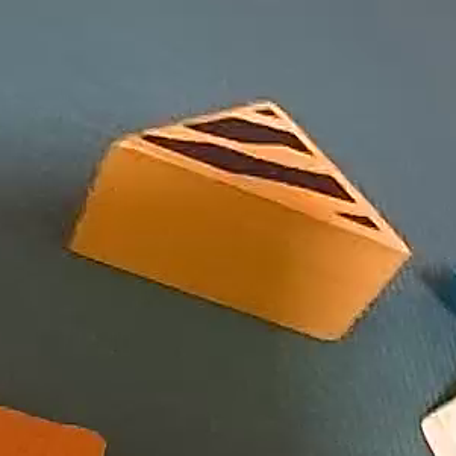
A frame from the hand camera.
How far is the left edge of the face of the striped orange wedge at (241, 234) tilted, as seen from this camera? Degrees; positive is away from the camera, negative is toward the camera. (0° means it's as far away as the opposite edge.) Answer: 1
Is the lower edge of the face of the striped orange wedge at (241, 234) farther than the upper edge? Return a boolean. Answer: true
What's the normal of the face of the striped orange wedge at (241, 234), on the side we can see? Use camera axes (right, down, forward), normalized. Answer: x=-0.02, y=0.64, z=-0.77
